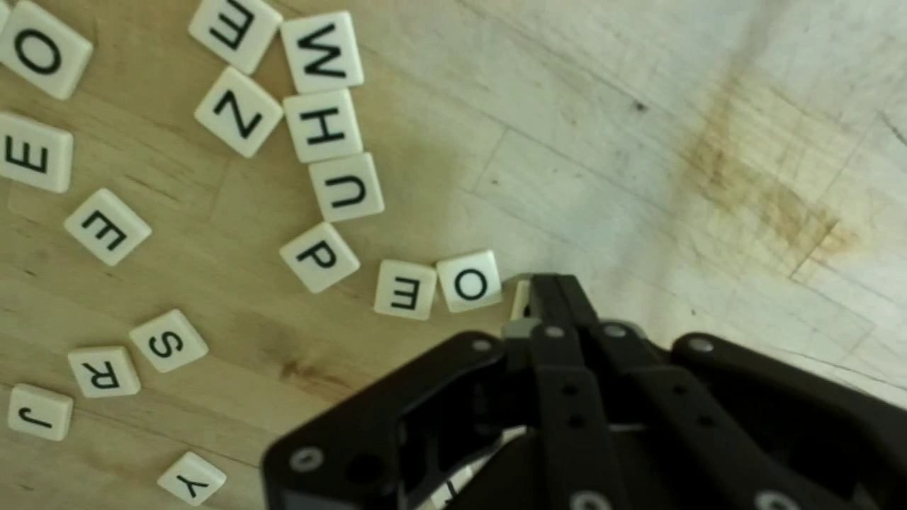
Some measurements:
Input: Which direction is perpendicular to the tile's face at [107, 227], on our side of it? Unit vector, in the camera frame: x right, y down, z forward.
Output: x=0.03, y=0.39, z=-0.92
